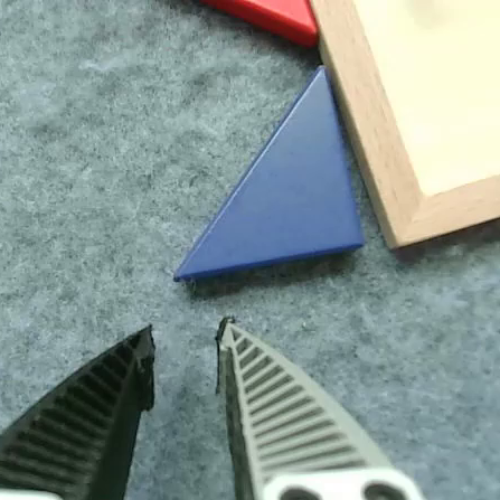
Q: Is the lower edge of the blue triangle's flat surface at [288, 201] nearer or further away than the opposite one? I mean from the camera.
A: nearer
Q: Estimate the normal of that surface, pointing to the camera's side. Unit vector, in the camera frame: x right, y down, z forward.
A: [0.00, -0.13, -0.99]
